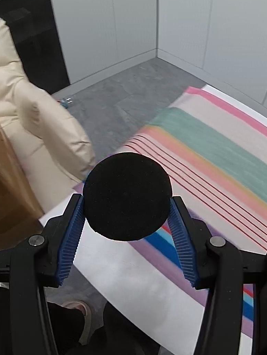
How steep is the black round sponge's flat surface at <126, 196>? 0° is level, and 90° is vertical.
19°
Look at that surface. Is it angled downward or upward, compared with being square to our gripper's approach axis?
up
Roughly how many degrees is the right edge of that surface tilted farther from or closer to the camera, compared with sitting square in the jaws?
2° closer
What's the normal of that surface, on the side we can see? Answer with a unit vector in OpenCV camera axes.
x=0.02, y=-0.20, z=-0.98
